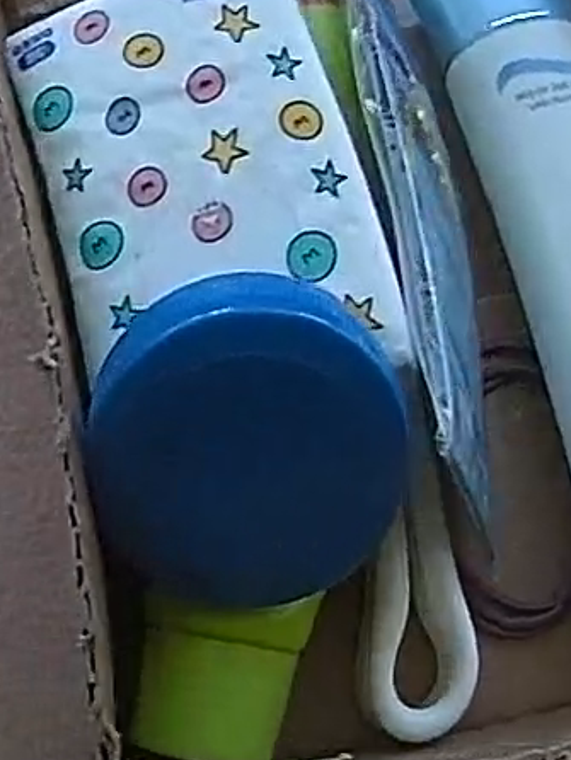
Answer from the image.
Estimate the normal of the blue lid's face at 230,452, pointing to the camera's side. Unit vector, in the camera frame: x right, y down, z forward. x=0.12, y=0.46, z=-0.88
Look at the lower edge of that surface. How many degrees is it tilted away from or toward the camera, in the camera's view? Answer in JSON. {"direction": "away", "degrees": 31}
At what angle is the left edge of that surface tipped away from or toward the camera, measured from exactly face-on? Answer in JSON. {"direction": "toward", "degrees": 4}
